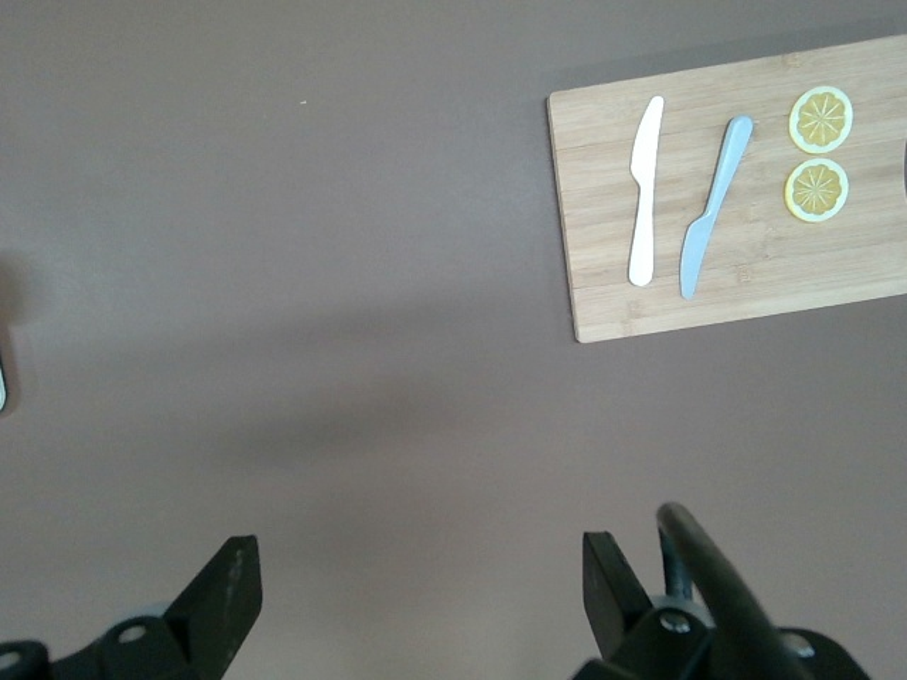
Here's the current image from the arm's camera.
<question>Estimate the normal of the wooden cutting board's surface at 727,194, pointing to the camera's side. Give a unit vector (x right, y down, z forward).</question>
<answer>(-0.01, 0.18, -0.98)</answer>
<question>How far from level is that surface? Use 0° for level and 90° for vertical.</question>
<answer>1 deg</answer>
